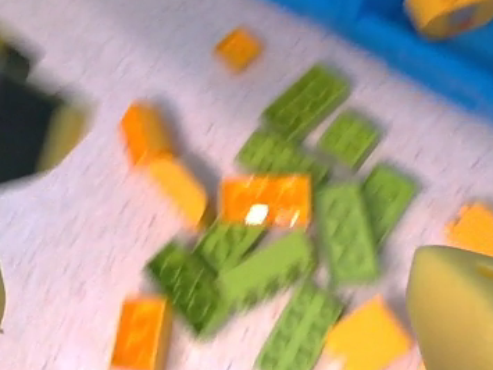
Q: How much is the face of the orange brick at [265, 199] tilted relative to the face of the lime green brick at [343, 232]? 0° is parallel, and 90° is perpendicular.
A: 16 degrees
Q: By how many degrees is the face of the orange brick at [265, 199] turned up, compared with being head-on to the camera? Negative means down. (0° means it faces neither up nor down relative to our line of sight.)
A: 1
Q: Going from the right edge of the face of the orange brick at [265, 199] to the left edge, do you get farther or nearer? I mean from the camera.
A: Farther
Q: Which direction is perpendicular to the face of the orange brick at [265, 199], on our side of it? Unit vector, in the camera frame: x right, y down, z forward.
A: [-0.33, -0.04, -0.94]
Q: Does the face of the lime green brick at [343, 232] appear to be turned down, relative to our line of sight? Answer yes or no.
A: No
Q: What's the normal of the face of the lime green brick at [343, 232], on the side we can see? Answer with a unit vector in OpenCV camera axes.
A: [-0.14, -0.24, -0.96]
